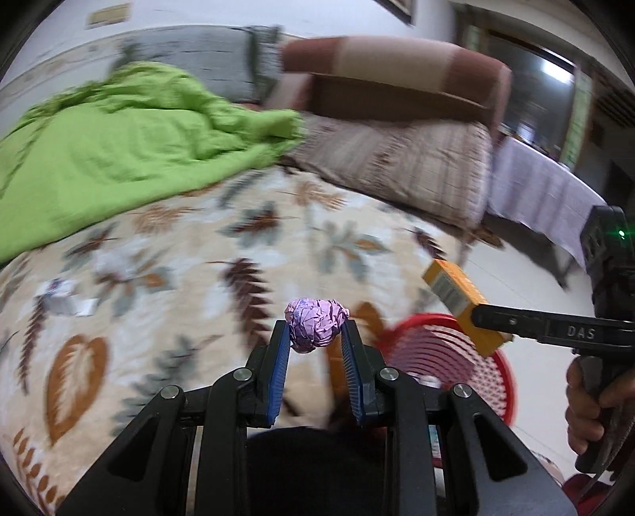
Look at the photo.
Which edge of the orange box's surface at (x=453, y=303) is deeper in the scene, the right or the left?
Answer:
Left
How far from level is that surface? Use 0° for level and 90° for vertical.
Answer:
72°
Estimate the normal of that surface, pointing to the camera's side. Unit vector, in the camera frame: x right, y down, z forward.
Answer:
x=-0.86, y=-0.12, z=-0.50
